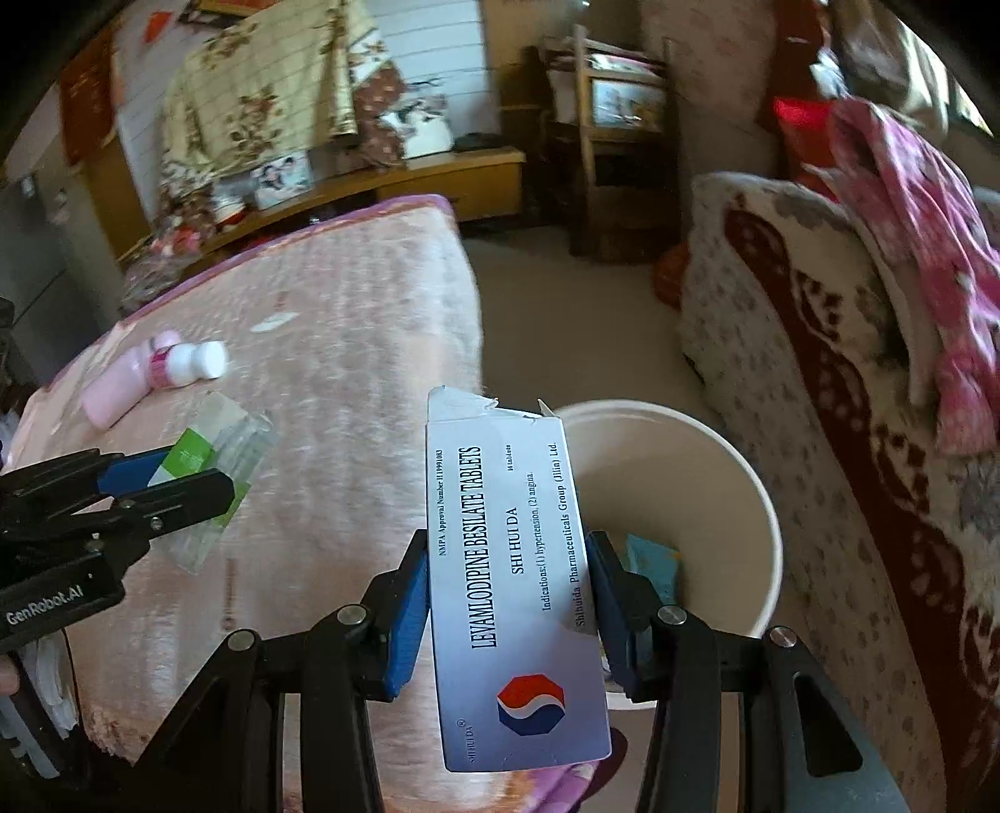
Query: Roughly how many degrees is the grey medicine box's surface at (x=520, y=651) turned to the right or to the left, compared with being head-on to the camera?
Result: to the right by 5 degrees
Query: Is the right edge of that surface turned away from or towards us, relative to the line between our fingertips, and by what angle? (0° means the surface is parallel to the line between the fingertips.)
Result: away from us by 3 degrees
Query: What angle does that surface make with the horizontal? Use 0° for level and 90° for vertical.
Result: 9 degrees
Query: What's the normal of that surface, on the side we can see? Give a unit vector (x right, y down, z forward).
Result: x=0.04, y=-0.64, z=-0.77
